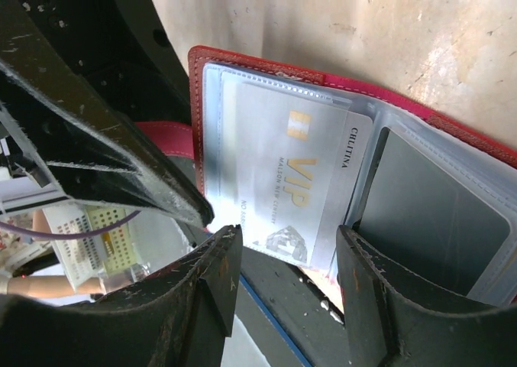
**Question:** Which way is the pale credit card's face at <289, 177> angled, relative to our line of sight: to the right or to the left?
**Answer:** left

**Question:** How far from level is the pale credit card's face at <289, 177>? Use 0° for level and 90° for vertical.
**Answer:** 31 degrees

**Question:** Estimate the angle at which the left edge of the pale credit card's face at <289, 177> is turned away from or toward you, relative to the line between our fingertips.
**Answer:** 23 degrees away

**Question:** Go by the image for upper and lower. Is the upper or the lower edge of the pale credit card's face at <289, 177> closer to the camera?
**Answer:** upper

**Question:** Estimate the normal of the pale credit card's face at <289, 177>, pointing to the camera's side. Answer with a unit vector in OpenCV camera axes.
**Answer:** (-0.47, 0.46, -0.76)

